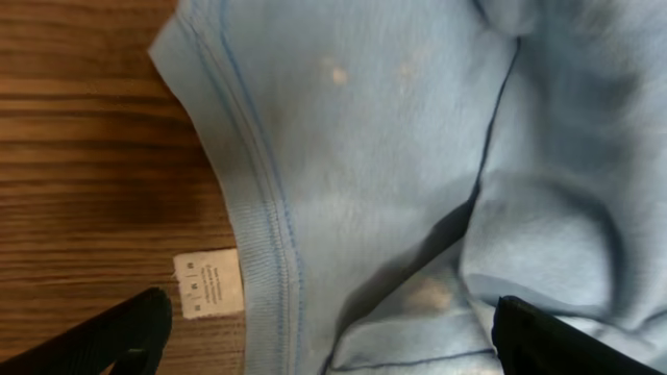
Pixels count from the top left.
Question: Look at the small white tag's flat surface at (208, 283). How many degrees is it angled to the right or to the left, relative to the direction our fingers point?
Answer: right by 8°

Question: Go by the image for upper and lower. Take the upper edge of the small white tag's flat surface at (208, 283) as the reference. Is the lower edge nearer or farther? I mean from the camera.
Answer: farther

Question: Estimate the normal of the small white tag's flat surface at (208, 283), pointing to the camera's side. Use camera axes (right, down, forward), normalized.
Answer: (0.12, 0.21, -0.97)

